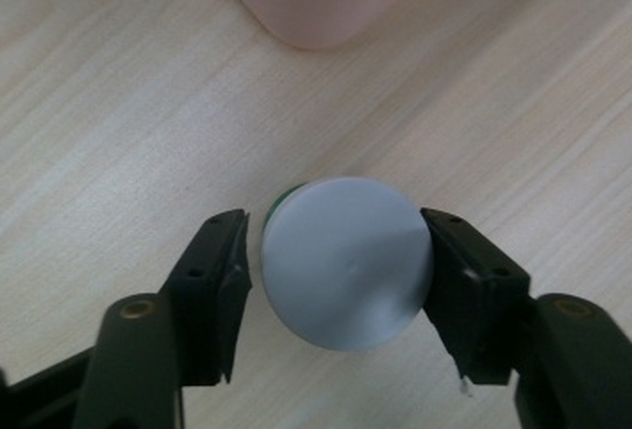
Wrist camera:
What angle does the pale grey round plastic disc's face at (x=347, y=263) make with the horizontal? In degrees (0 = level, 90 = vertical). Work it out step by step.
Normal (right, down, forward): (0.11, 0.03, -0.99)
Up: (0.16, 0.08, -0.98)
Result: 4°.
